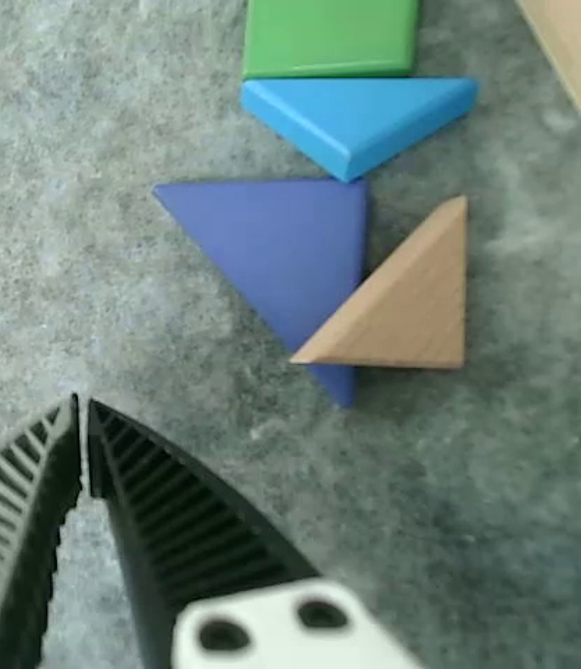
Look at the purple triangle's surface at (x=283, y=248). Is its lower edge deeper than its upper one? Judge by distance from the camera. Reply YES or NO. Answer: NO
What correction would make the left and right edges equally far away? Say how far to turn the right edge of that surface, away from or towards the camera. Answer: Turn it away from the camera by 3°
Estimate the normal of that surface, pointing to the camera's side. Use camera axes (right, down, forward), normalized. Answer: [-0.04, -0.07, -1.00]
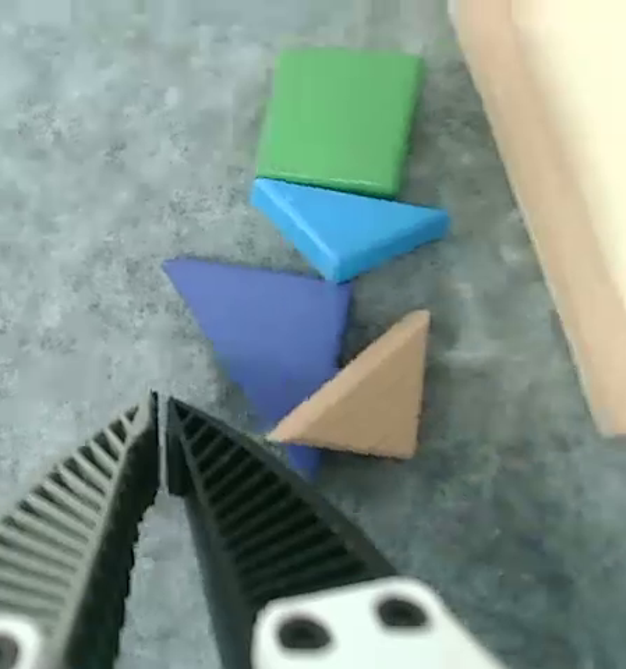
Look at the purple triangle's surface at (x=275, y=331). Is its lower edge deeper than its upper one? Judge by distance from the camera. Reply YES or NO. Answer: NO
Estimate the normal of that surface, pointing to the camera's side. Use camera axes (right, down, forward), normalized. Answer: [0.00, -0.16, -0.99]
